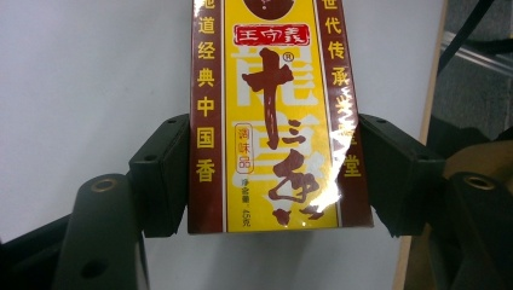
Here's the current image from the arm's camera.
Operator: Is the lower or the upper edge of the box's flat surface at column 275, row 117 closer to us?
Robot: lower
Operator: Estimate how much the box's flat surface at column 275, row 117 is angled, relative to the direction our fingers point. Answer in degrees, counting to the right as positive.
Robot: 2
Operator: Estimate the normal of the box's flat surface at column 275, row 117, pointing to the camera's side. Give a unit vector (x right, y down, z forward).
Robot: (0.03, -0.30, -0.95)
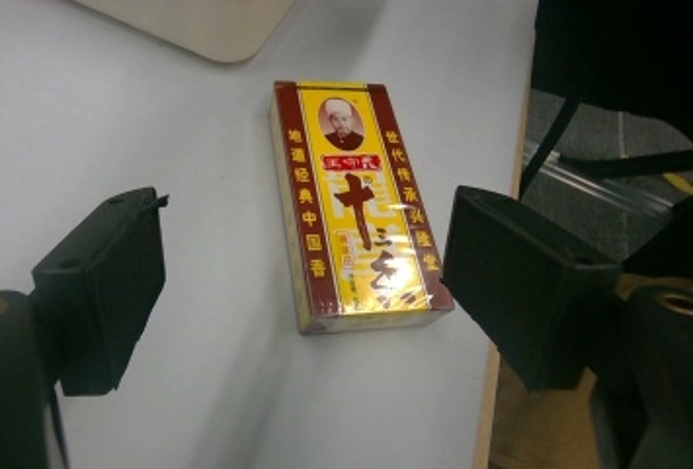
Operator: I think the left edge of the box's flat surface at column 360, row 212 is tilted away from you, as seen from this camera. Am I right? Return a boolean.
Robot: false
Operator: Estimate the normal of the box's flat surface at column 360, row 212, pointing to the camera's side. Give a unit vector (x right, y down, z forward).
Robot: (0.29, -0.46, -0.84)
